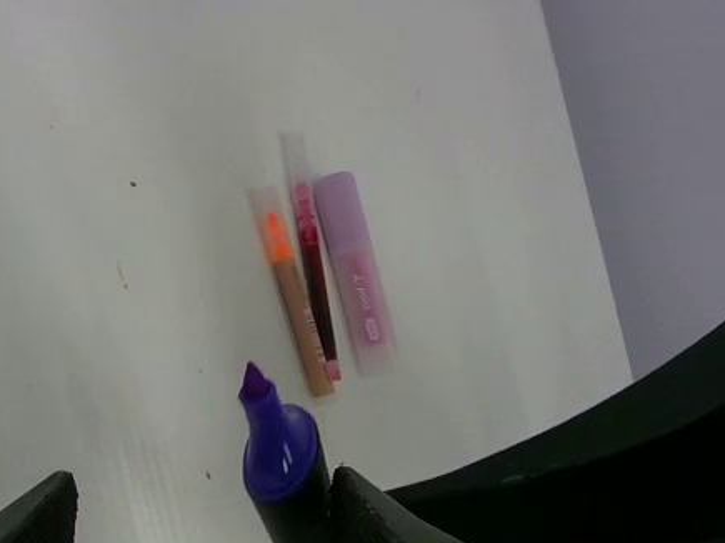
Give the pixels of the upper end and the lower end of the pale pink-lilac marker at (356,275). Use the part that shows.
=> (331,175) and (379,371)
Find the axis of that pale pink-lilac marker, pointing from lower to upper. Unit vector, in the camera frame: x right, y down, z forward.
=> x=-0.25, y=-0.96, z=0.10
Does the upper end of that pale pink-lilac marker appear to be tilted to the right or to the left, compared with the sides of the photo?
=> to the left
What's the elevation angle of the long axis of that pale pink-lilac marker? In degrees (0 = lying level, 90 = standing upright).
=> 1 degree
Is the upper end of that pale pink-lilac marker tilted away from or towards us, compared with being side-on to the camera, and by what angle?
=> 6 degrees away from us
